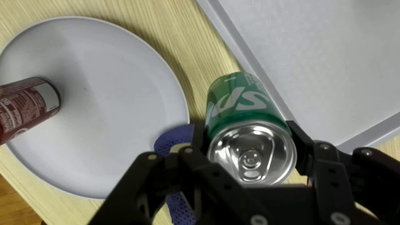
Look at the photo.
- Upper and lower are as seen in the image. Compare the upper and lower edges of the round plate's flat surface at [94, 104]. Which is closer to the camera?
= upper
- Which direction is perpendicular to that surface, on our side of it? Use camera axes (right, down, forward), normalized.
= (-0.01, 0.38, -0.93)
